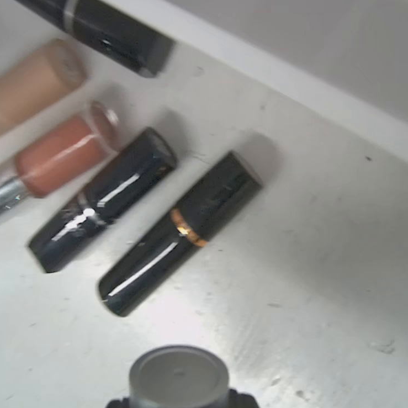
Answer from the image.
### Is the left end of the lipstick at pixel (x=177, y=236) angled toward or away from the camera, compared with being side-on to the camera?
away

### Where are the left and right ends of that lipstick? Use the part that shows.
(x=105, y=305) and (x=249, y=167)

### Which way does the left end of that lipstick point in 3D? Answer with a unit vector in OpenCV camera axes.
(-0.72, 0.66, 0.23)

